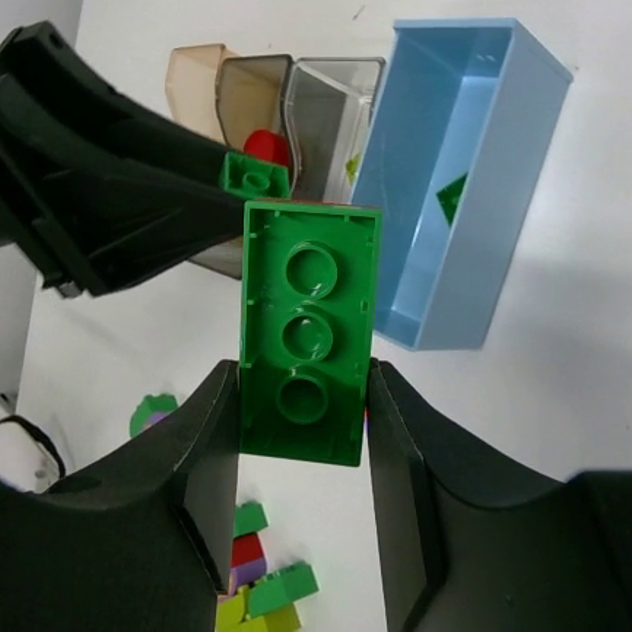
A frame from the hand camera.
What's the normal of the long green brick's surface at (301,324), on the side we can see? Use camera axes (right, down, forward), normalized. (-0.10, 0.17, -0.98)
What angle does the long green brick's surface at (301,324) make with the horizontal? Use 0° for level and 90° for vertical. 40°
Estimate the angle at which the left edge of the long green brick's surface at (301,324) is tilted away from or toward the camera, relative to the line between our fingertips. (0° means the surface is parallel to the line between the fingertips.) 6° away from the camera
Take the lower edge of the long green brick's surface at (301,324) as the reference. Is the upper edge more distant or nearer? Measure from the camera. Nearer
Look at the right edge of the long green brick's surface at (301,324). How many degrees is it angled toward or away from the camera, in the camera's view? 7° toward the camera
